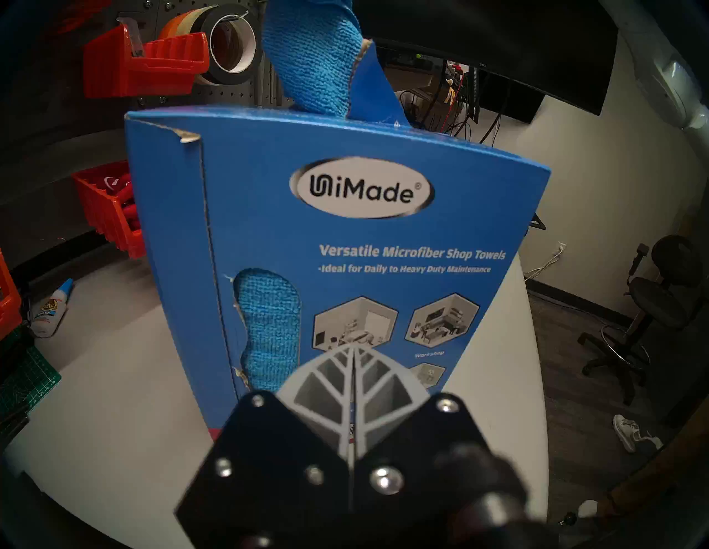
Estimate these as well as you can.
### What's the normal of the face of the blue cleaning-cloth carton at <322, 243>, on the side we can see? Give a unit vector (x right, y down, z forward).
x=0.21, y=0.53, z=-0.82

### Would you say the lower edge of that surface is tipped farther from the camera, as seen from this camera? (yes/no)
Yes.

